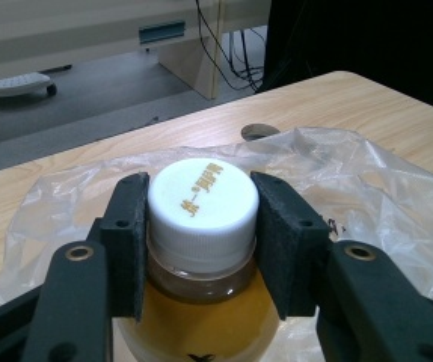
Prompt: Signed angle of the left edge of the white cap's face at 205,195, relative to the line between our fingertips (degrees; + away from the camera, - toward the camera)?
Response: 0

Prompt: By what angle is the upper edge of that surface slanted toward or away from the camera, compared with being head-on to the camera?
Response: away by 48 deg

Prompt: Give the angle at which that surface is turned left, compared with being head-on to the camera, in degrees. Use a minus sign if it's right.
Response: -7

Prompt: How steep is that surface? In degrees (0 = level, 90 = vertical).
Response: 3 deg

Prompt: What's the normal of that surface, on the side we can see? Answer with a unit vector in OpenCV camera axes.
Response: x=0.10, y=-0.77, z=-0.63

